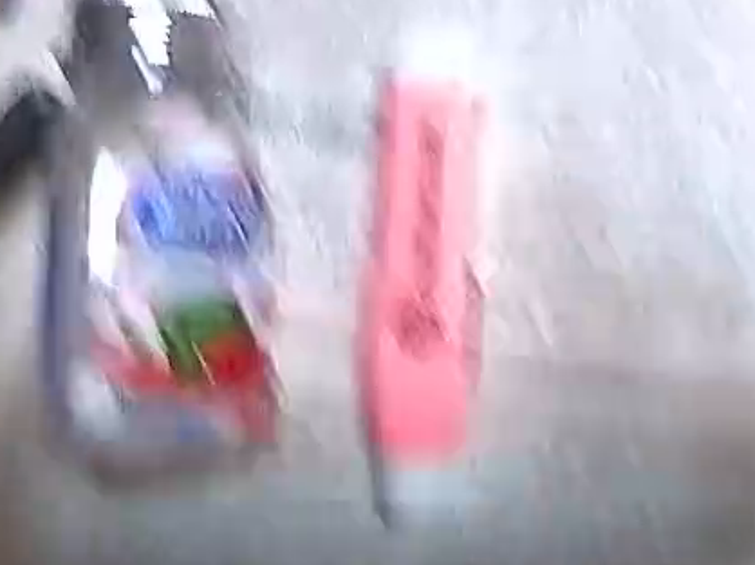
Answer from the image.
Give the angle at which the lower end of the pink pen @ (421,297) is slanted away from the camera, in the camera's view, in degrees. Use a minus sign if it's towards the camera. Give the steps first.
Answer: Ends: lower (410,518); upper (429,72)
Axis, upper to lower (right, down, forward): x=-0.04, y=1.00, z=0.00
Result: 0
